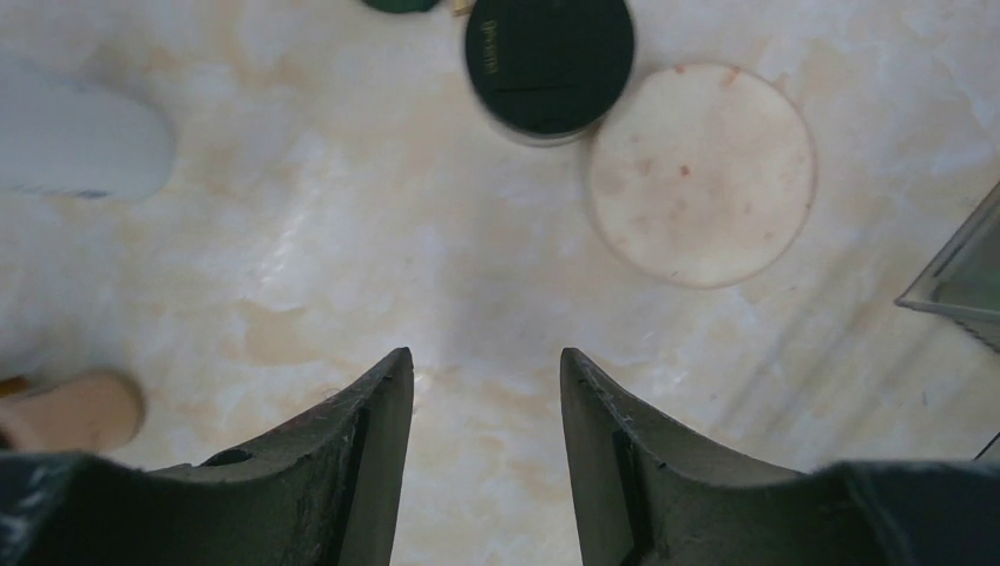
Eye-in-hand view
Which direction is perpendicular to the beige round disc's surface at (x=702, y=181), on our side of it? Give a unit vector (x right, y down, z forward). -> x=-0.02, y=0.10, z=-0.99
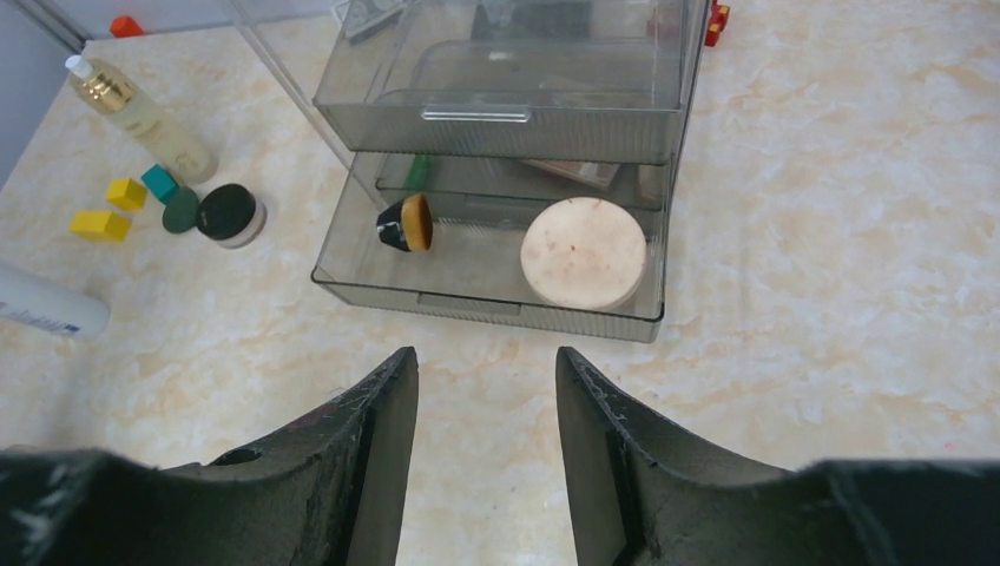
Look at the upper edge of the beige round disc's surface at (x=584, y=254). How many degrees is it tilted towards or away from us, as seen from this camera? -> away by 24°
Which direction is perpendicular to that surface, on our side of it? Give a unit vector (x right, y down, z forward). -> x=-0.22, y=-0.36, z=-0.91
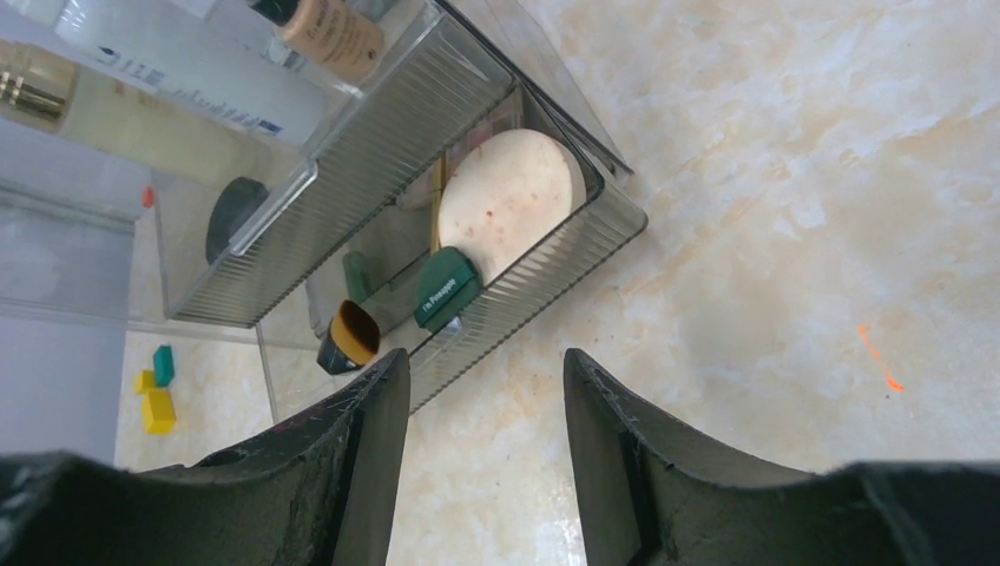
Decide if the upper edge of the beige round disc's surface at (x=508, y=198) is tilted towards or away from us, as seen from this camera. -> away
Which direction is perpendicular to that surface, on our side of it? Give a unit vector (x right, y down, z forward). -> x=-0.59, y=-0.16, z=-0.79
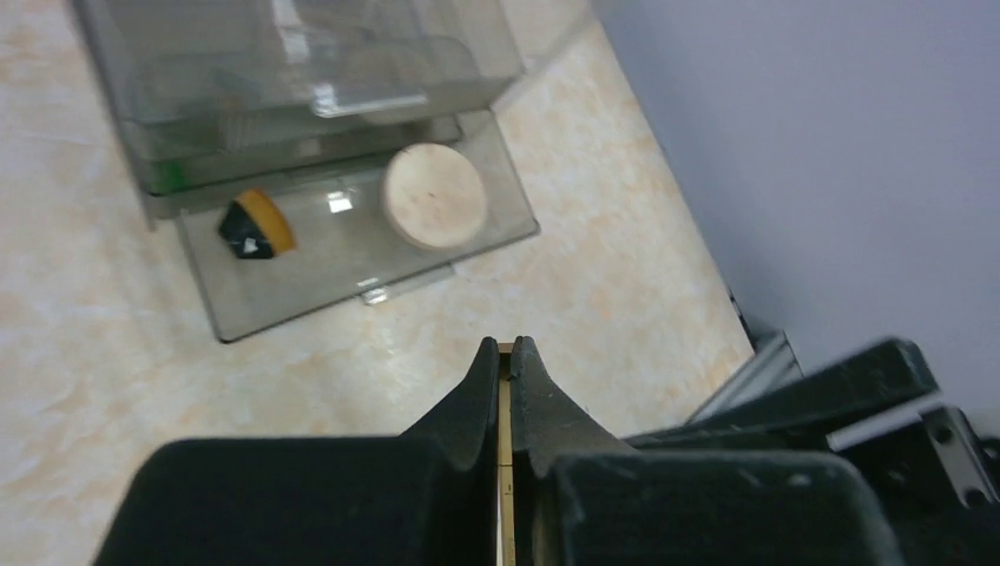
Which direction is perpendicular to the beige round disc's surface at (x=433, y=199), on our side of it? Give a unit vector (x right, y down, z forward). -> x=0.51, y=-0.16, z=-0.85
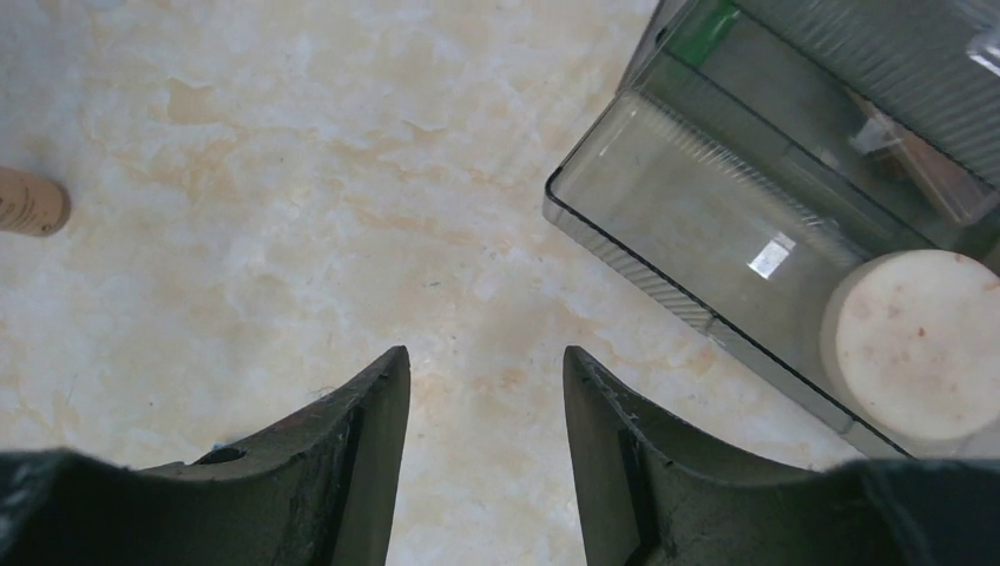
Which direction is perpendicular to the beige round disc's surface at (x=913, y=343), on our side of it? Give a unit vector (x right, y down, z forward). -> x=-0.03, y=-0.05, z=-1.00
